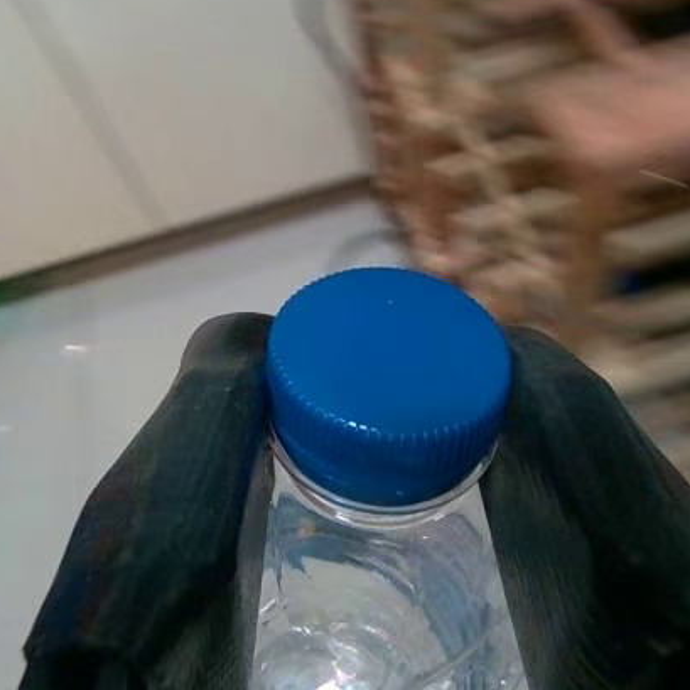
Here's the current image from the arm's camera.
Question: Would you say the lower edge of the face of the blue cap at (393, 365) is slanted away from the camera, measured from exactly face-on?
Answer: no

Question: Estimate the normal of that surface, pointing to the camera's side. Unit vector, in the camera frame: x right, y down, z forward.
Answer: x=0.02, y=-0.70, z=-0.71

